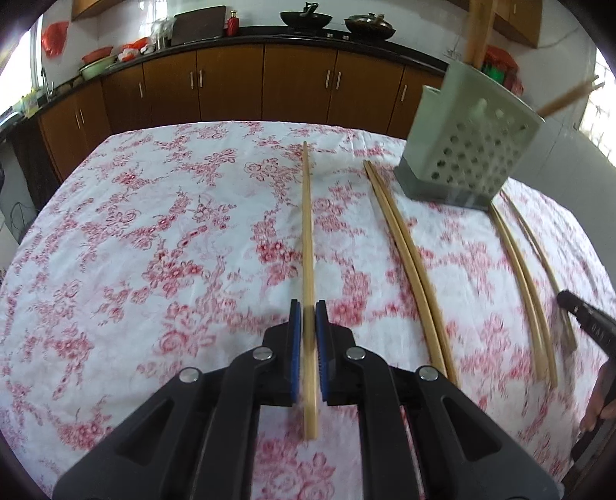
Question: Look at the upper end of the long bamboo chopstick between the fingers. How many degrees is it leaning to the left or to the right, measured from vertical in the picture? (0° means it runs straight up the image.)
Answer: Left by 1 degree.

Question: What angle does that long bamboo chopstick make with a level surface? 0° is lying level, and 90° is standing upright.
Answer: 1 degree.

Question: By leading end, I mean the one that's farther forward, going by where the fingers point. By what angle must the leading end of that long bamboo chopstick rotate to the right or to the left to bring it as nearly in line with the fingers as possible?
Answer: Turn it right by 1 degree.

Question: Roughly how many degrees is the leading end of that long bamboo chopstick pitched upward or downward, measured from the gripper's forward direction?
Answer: Up by 36 degrees.

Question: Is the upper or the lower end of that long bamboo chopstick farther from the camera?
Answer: Upper.

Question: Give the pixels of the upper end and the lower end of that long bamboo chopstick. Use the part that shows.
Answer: [305, 141] and [311, 440]

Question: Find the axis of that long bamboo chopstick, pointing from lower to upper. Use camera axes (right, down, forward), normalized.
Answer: (-0.02, -0.78, 0.63)

